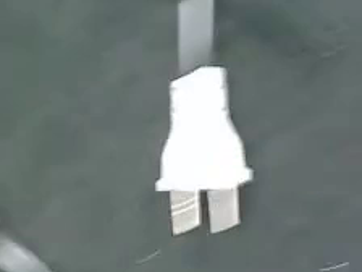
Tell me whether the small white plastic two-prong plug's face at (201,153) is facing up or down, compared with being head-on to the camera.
Up.
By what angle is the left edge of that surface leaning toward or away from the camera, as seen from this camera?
5 degrees away from the camera.
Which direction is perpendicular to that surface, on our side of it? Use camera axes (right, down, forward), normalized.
x=-0.12, y=-0.16, z=-0.98
